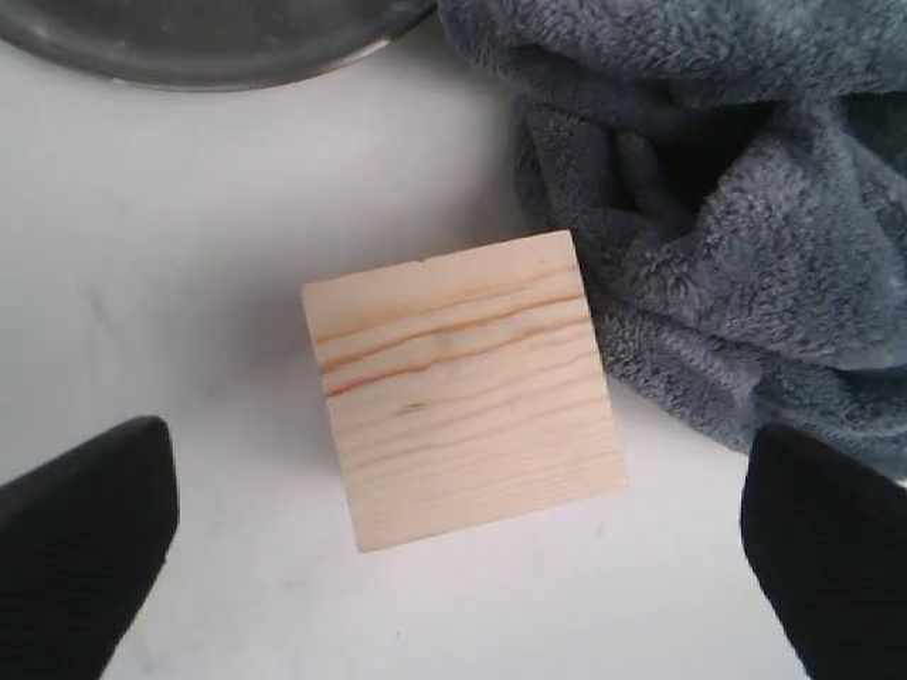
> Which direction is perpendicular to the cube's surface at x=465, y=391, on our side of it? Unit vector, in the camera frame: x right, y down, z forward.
x=0.08, y=0.02, z=-1.00
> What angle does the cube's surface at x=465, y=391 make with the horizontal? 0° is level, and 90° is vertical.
2 deg
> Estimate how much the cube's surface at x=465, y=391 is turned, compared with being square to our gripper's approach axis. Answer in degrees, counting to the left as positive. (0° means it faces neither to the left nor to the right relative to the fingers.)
-4
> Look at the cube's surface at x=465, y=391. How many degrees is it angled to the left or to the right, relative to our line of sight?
right by 6 deg
